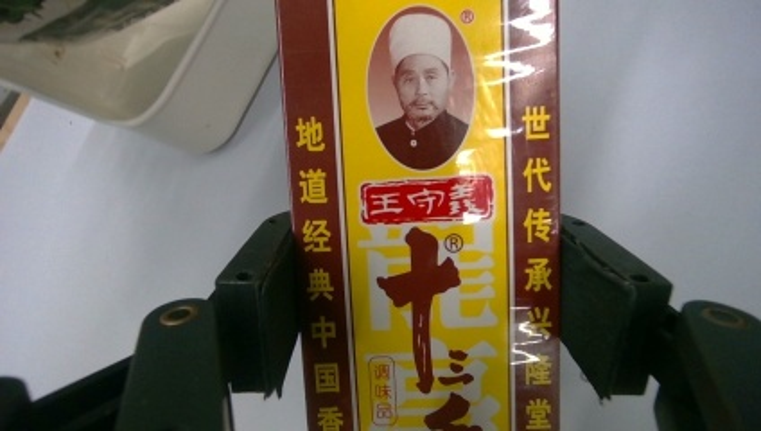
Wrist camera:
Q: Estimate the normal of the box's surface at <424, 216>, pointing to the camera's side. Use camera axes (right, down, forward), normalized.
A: [-0.02, 0.11, -0.99]
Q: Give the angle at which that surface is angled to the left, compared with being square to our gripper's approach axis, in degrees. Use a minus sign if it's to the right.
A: 1
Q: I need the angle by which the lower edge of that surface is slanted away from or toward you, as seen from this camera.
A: Away from me by 6 deg
